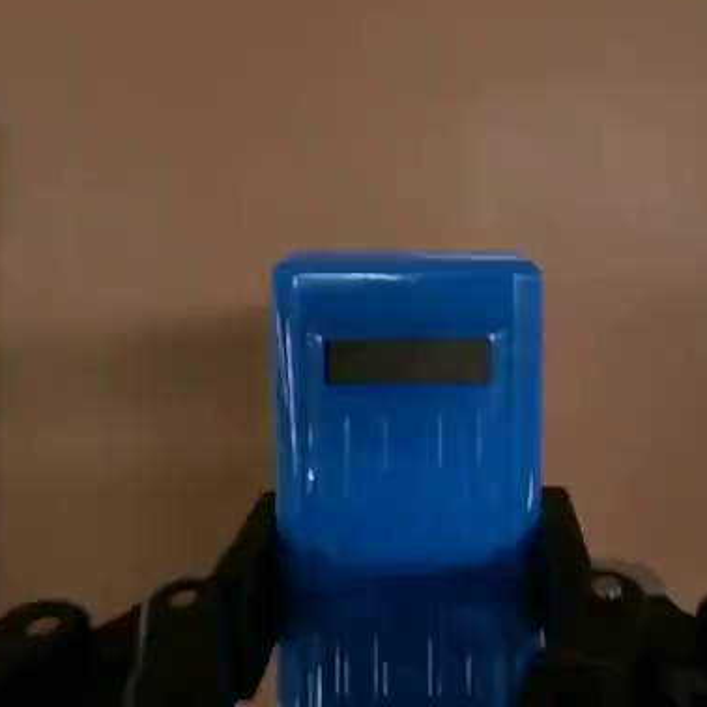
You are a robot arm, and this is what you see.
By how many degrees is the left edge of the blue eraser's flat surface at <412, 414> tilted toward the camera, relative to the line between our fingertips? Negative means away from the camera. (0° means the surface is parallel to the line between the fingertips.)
3

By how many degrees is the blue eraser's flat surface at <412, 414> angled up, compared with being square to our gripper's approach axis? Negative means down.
5

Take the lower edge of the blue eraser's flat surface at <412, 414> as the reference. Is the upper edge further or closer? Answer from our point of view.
closer

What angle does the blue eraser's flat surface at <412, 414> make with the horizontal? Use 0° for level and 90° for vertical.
2°

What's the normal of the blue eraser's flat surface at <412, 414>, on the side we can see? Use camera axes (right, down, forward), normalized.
(-0.09, 0.16, -0.98)

